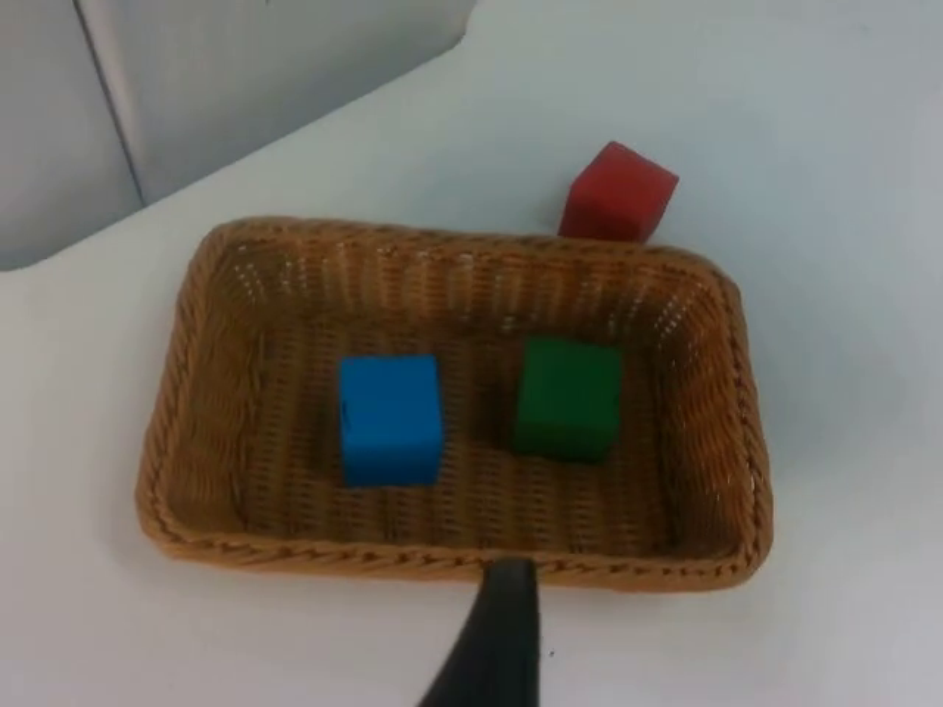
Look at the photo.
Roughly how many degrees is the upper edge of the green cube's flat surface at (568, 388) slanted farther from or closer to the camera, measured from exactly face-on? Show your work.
Normal (right, down, forward): x=0.07, y=-0.50, z=-0.86
Result: 28 deg farther
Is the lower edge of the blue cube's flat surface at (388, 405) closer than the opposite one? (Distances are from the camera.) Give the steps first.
Normal (right, down, forward): x=0.11, y=-0.53, z=-0.84
Result: yep
